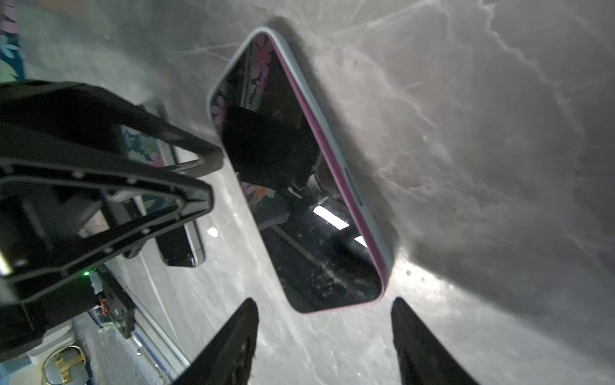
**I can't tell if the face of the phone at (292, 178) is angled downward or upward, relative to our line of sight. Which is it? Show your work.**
Normal (right, down, forward): (-0.54, 0.21, -0.82)
Result: down

